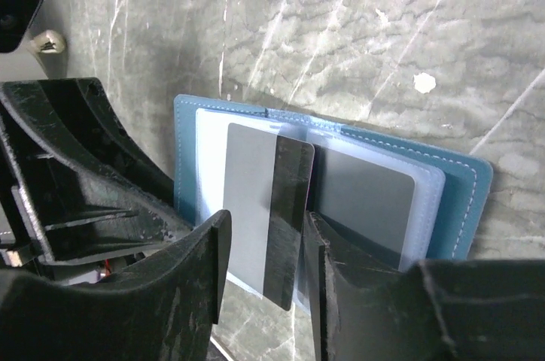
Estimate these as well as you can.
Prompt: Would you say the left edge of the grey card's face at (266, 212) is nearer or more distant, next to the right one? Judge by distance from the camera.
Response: more distant

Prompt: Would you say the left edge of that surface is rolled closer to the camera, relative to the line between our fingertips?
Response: no

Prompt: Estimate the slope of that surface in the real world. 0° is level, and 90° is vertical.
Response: 6°

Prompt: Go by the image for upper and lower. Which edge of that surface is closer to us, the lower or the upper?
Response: the upper edge

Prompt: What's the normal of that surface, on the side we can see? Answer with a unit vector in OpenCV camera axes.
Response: (-0.63, 0.22, -0.75)

